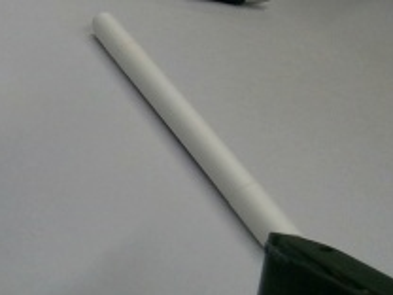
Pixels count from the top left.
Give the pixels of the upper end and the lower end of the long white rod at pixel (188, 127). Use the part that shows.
(95, 16) and (284, 242)
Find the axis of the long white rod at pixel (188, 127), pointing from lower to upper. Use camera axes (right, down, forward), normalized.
[-0.56, -0.71, 0.42]
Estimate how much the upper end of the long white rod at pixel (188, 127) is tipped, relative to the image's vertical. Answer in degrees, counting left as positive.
40
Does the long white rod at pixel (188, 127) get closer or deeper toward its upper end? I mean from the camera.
deeper
